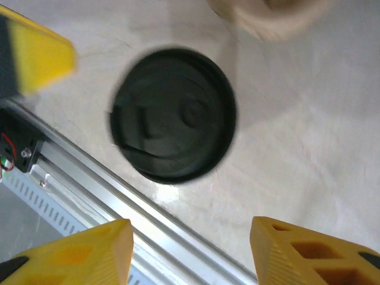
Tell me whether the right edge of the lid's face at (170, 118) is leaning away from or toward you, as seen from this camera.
Toward.

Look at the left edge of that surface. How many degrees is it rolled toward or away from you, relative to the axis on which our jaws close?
16 degrees away.

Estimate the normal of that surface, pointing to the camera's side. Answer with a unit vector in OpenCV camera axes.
x=-0.27, y=0.11, z=-0.96

